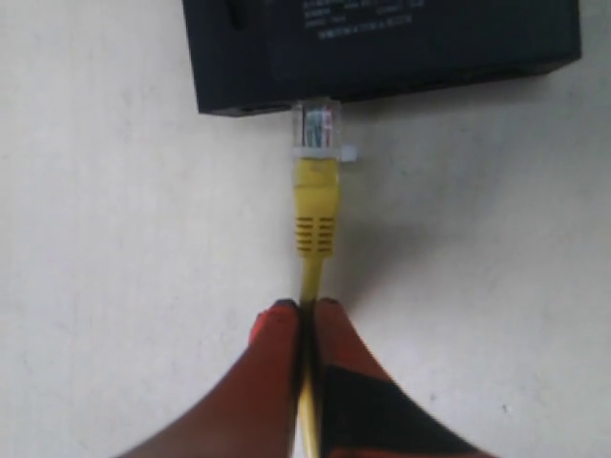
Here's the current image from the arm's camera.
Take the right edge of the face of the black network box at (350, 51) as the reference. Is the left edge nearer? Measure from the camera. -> no
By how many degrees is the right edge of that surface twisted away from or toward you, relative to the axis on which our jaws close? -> toward by 15 degrees
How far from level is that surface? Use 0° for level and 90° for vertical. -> 4 degrees
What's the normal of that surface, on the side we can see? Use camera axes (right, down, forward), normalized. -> x=-0.25, y=0.25, z=-0.94
